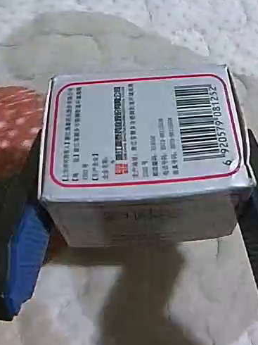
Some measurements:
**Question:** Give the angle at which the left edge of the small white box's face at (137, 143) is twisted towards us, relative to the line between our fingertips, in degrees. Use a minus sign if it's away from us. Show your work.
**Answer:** Normal (right, down, forward): [-0.06, -0.46, -0.88]
Line between the fingertips: [1.00, 0.01, -0.02]
Result: -3

